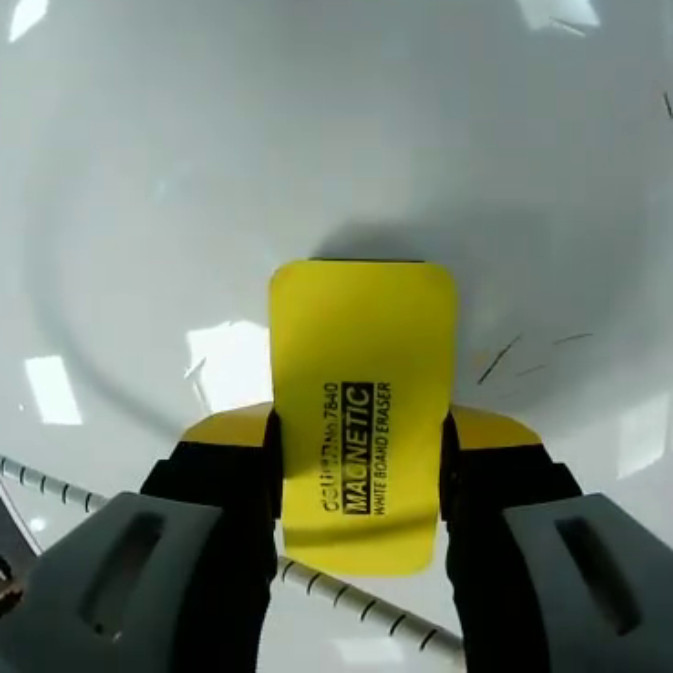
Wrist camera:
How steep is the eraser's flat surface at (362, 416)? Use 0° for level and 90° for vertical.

6°

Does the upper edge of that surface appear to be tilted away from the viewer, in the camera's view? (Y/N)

N

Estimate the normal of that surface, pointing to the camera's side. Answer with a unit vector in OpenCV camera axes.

[-0.06, 0.15, -0.99]

